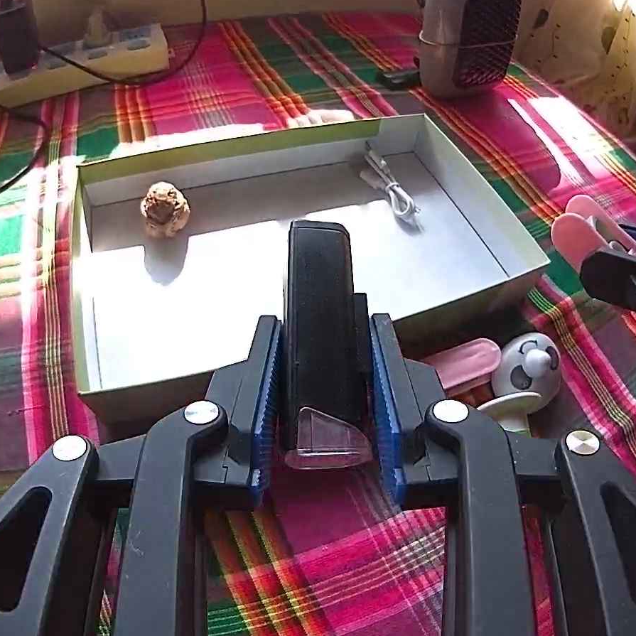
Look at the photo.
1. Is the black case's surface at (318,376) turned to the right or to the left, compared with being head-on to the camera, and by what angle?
To the right by 10°.
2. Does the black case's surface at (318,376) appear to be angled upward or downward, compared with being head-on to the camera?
Upward.
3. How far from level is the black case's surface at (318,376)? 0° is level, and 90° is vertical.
14°.
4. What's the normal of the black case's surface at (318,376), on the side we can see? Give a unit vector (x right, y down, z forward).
(0.17, -0.31, -0.94)
